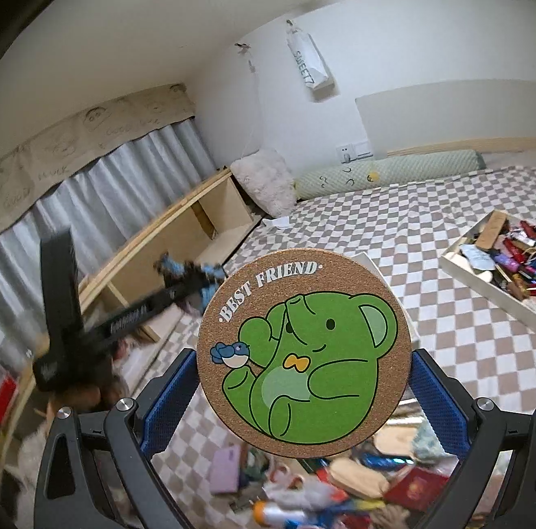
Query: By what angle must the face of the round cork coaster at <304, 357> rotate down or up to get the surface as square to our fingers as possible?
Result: turn it 30° down
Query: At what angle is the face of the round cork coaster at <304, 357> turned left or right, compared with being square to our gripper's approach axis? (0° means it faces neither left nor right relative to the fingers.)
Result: 1° left
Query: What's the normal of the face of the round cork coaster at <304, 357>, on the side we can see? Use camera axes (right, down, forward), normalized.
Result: [-0.15, -0.33, -0.93]
